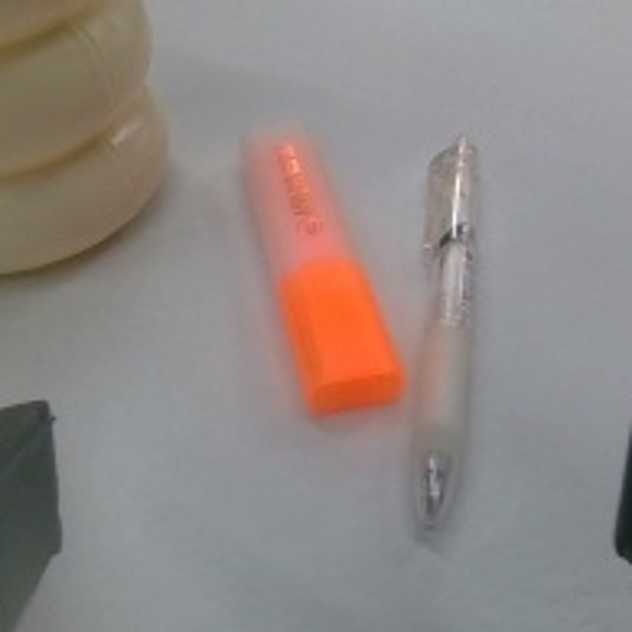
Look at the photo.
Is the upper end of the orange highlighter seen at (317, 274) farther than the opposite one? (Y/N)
Y
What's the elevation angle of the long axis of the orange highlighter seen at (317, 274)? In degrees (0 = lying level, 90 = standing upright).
0 deg
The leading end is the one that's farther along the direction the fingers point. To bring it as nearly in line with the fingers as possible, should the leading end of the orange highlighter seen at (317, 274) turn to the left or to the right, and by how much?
turn it right by 12 deg
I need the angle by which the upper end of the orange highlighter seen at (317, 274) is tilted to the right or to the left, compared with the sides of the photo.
left by 19 deg
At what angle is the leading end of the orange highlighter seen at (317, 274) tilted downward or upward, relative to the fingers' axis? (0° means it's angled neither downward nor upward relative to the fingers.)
up by 31 deg
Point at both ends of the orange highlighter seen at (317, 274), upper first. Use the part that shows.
(267, 132) and (364, 409)
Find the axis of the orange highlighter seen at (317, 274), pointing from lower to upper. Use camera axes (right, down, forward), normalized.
[-0.22, -0.67, 0.70]
